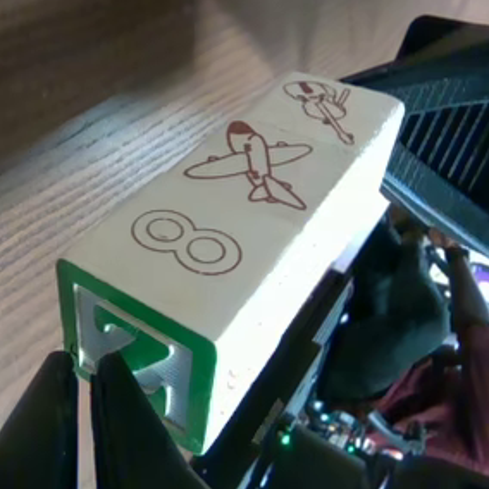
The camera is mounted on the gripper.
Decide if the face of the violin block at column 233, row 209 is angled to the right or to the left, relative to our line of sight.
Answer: to the right
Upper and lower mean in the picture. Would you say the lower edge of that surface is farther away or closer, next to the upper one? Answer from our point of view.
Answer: closer
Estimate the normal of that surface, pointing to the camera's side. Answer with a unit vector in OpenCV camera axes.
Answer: (0.23, -0.67, -0.70)
